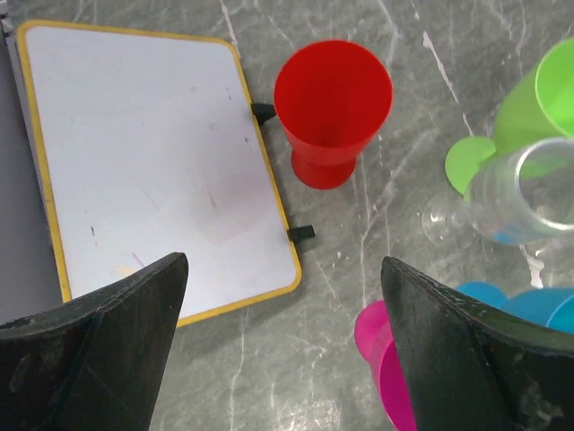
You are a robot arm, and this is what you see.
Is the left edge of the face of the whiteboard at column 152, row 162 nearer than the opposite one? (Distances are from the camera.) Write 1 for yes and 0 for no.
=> 1
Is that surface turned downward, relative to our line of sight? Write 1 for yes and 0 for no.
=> 0
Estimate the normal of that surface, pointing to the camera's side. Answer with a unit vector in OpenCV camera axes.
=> x=0.46, y=-0.29, z=-0.84
